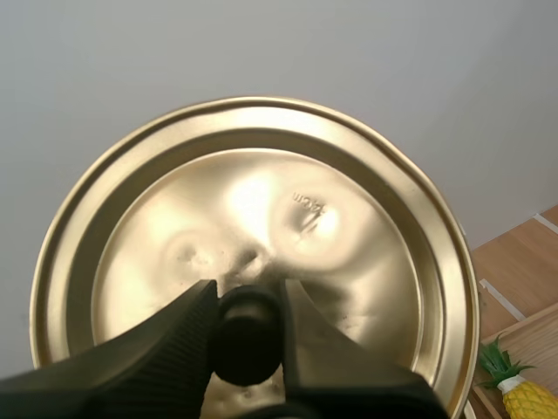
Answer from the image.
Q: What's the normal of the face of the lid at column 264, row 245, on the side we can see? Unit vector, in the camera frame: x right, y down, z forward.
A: (-0.03, 0.05, -1.00)
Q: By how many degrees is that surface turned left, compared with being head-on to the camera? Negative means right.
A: 4
